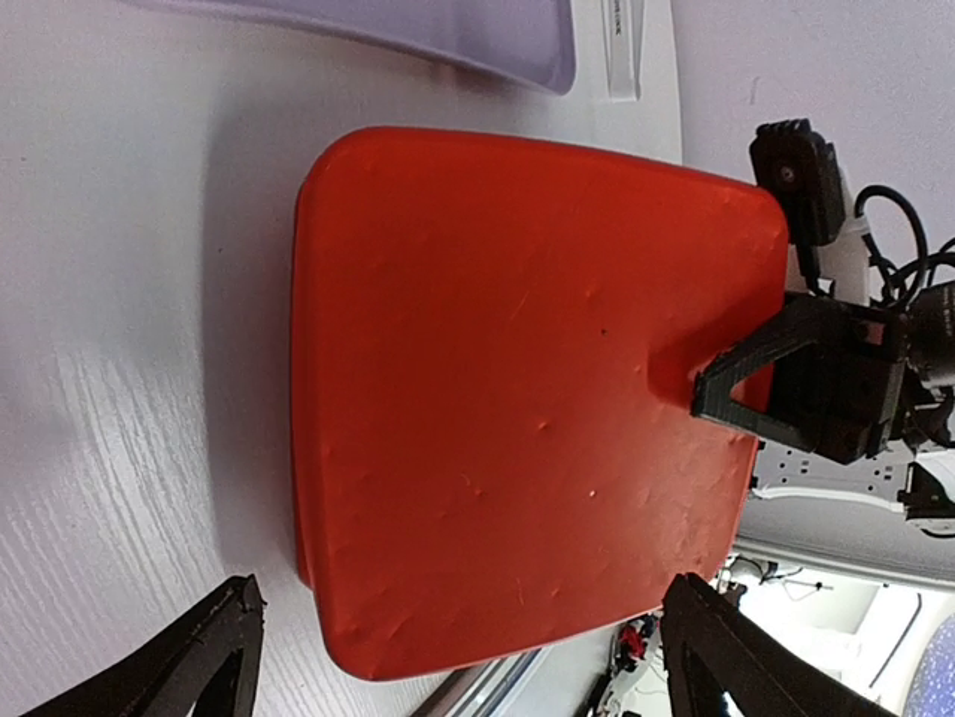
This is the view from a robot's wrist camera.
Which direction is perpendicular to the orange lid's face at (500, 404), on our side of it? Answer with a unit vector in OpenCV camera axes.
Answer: x=0.34, y=0.18, z=-0.92
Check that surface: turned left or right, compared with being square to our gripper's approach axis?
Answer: right
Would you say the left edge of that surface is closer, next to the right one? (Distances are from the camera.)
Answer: yes
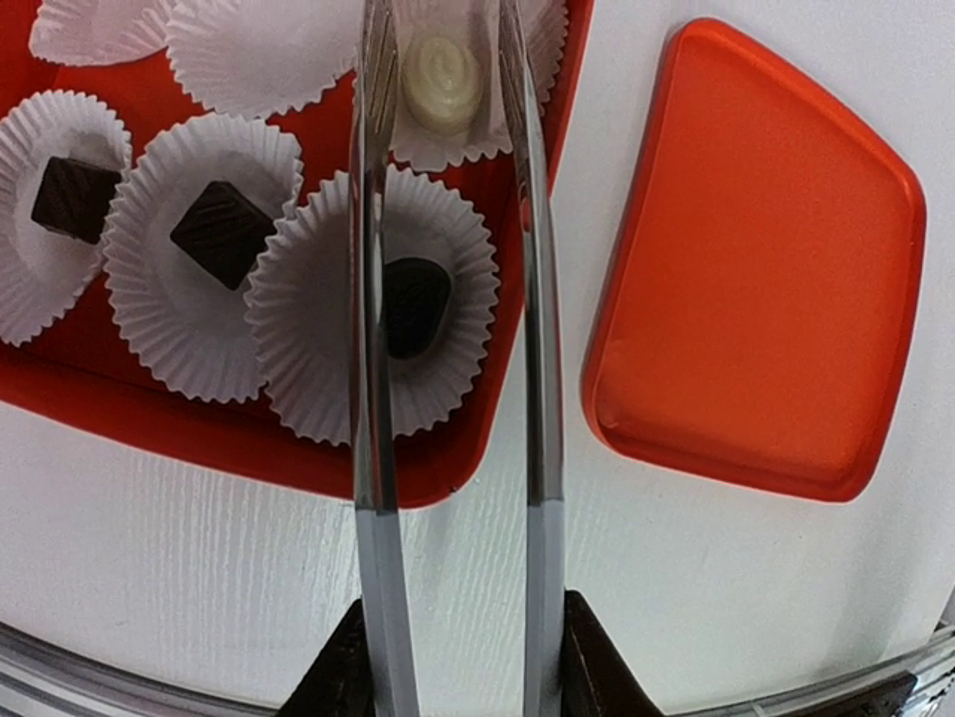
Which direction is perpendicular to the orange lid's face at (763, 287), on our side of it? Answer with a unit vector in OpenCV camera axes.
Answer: x=0.20, y=0.12, z=-0.97
